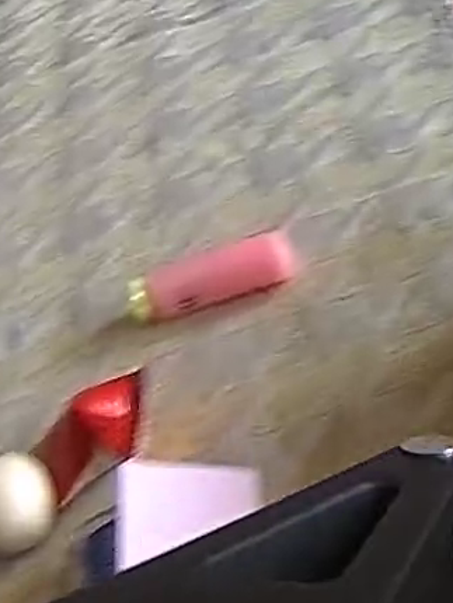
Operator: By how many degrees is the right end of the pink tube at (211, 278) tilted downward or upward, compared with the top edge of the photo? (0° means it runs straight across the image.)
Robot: Up by 17 deg
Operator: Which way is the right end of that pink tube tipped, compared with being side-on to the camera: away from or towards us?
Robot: Towards
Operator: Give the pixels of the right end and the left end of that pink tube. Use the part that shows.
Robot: (296, 252) and (127, 305)
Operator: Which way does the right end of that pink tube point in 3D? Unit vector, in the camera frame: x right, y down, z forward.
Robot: [0.94, -0.29, -0.20]
